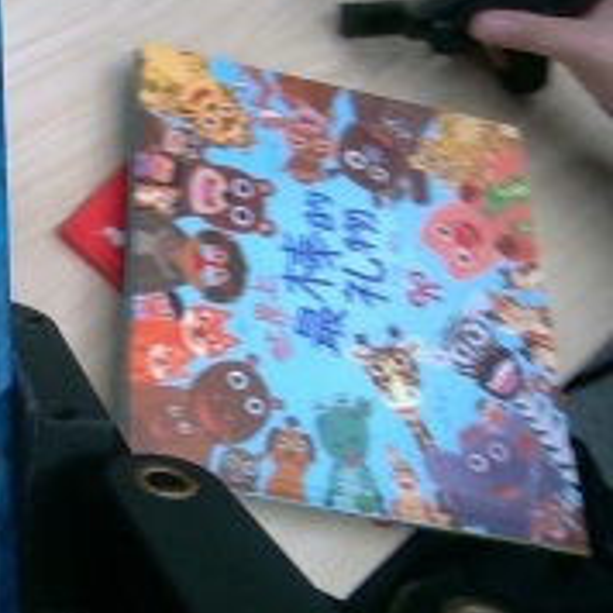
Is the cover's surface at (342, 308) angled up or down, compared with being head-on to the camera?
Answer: Up
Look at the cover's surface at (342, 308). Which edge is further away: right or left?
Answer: Right
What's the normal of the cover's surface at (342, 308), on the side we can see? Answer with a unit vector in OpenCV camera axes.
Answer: x=0.58, y=-0.32, z=-0.75
